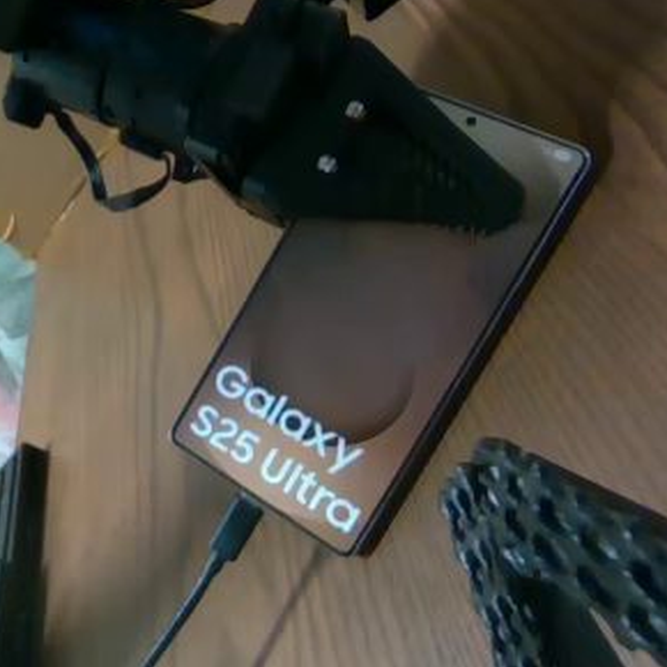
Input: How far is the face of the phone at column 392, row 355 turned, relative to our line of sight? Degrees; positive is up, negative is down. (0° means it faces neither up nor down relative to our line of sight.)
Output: -3
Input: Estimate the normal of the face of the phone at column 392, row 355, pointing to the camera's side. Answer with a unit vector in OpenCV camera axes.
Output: (-0.03, 0.03, -1.00)
